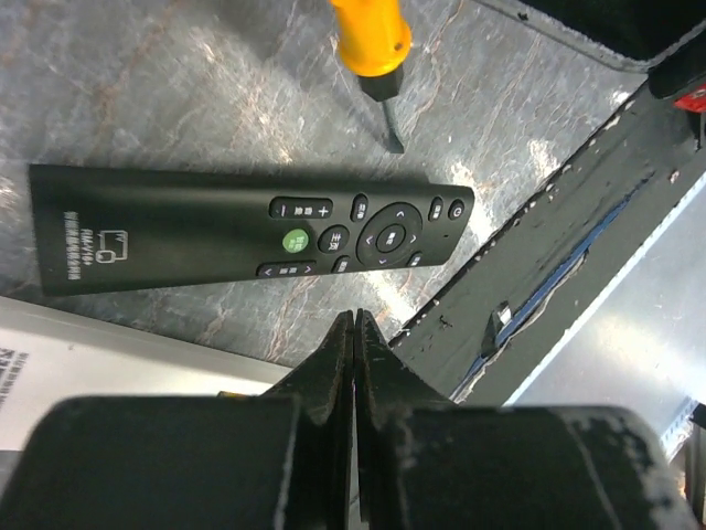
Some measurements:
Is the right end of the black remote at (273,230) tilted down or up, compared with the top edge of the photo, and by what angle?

up by 1°

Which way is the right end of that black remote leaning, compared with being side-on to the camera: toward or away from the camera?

away from the camera

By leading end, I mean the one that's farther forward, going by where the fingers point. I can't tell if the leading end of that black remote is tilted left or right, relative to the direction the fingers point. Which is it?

right

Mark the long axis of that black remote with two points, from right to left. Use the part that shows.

(473,228) and (34,233)

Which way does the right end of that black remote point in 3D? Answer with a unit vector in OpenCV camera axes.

x=0.85, y=-0.05, z=0.53

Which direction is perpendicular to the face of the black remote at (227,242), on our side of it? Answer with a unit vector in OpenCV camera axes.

x=0.47, y=0.56, z=-0.69

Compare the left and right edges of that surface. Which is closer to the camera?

the left edge

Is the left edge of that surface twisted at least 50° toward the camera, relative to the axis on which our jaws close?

no

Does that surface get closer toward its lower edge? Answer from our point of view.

no

